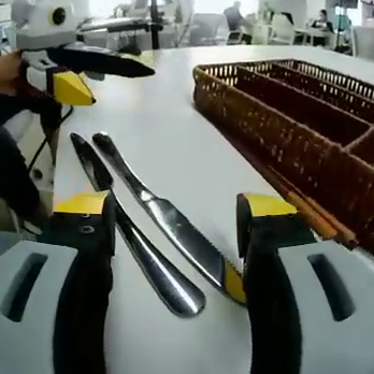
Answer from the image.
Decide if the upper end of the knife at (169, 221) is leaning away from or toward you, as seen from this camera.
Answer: away
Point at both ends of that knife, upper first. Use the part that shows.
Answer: (96, 133) and (251, 298)
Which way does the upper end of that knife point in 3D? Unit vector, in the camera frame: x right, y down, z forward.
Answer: [-0.62, -0.55, 0.56]
